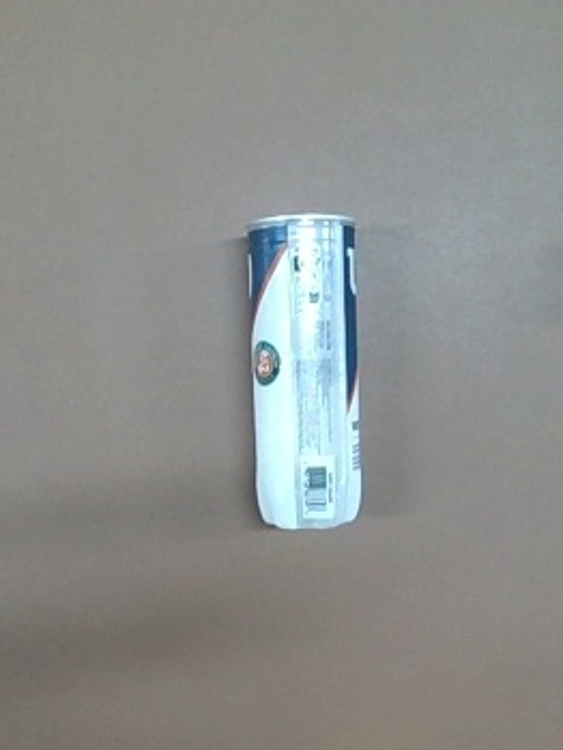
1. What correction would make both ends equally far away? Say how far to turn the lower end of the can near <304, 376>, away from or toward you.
Turn it toward me by 2°
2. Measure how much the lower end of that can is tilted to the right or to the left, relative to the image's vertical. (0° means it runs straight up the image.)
Right by 2°
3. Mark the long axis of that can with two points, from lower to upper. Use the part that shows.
<308, 528> and <300, 216>
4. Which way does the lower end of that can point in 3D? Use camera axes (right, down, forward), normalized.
[0.03, 1.00, 0.04]
